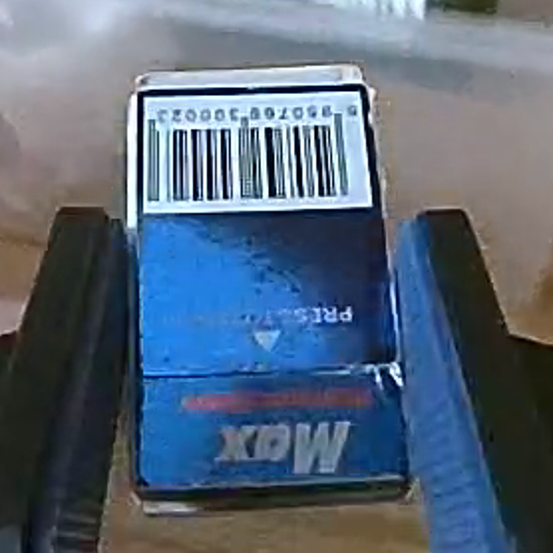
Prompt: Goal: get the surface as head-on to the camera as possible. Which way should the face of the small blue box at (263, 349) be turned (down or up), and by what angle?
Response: turn it 17 degrees down

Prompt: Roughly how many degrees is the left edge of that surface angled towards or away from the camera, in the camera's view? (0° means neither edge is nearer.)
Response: 1 degree towards

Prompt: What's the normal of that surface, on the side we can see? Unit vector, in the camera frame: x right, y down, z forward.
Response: x=0.03, y=-0.34, z=-0.94

